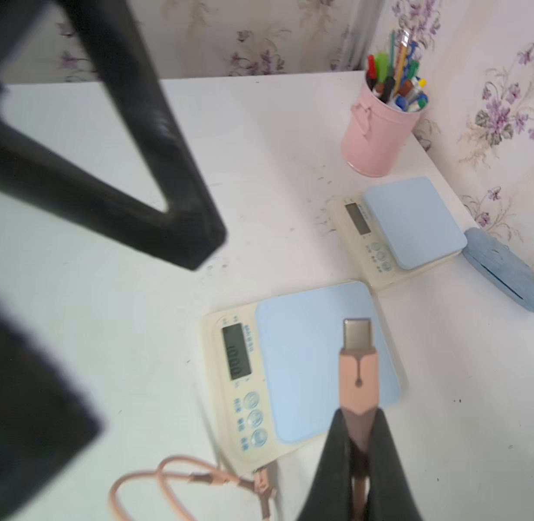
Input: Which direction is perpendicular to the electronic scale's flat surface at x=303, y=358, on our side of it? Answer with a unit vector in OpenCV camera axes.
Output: (0.06, -0.45, -0.89)
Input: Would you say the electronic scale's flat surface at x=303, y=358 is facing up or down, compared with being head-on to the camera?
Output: up
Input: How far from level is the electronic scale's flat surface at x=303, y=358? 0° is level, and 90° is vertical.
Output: 1°
